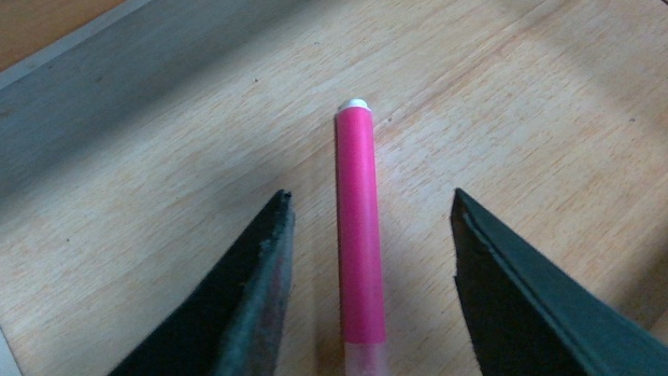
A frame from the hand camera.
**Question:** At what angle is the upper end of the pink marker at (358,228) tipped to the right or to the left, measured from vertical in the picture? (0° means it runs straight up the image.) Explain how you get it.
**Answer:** Ends: upper (353,99); lower (364,375)
Result: to the left by 2°

